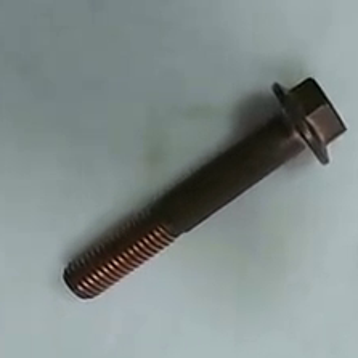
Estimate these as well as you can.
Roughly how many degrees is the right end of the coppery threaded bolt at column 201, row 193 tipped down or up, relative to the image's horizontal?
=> 35 degrees up.
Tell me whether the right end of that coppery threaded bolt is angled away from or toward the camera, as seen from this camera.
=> Toward.
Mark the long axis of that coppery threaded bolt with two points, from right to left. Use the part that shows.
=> column 331, row 104 and column 67, row 285
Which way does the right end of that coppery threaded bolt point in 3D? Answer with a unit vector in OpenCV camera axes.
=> [0.79, -0.57, -0.23]
